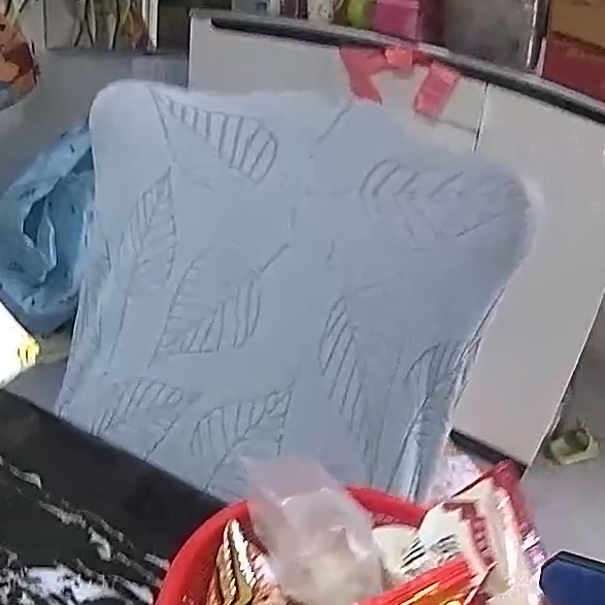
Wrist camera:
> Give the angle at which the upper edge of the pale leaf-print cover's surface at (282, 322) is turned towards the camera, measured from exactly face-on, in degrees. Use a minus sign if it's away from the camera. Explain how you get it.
Normal (right, down, forward): [-0.24, -0.06, -0.97]
Result: -2
